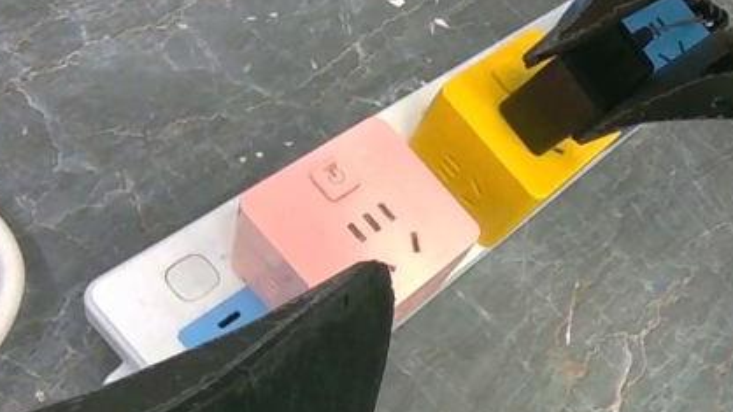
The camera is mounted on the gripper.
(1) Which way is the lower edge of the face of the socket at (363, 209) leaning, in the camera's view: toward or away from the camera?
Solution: toward the camera
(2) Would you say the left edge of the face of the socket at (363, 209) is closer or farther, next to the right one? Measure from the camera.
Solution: closer
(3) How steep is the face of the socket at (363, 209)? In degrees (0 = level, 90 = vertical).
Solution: 2 degrees
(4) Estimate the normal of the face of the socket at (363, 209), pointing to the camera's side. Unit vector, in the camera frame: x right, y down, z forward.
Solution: x=0.18, y=-0.37, z=-0.91
